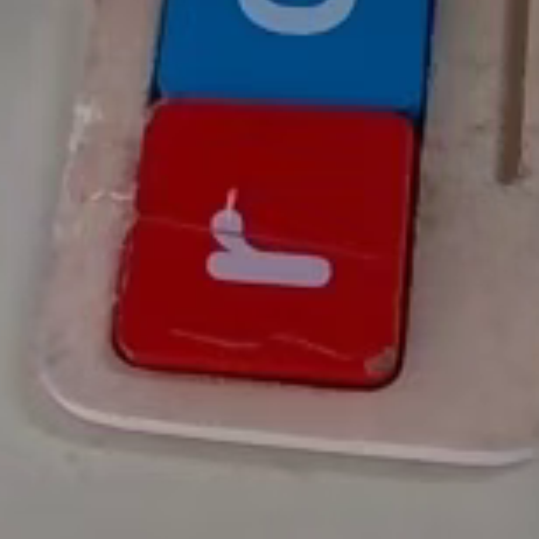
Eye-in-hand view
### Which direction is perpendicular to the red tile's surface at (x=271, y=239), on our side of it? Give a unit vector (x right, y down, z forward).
x=-0.05, y=-0.34, z=-0.94

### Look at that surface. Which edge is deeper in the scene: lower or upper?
upper

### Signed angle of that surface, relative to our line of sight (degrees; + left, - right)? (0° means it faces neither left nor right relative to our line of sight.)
3

